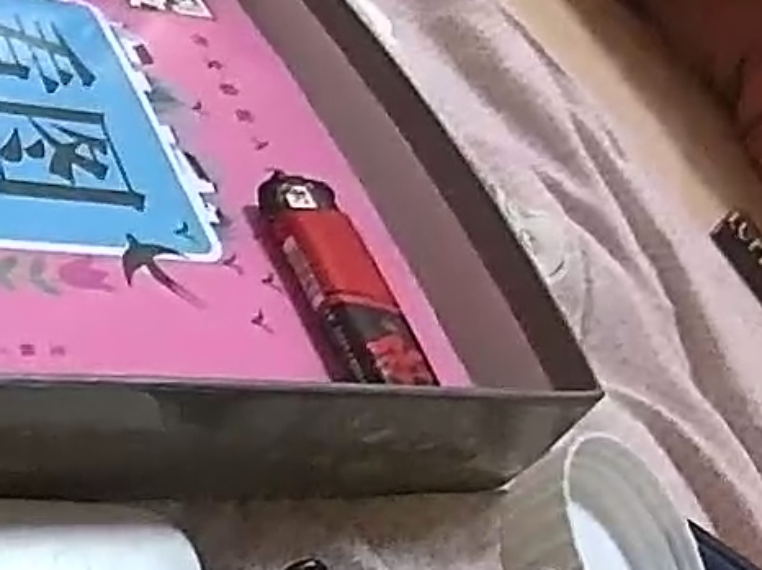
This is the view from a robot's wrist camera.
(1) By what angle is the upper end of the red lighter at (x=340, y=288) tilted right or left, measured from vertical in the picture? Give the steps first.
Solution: Ends: upper (x=269, y=176); lower (x=406, y=403)
Result: 31 degrees left
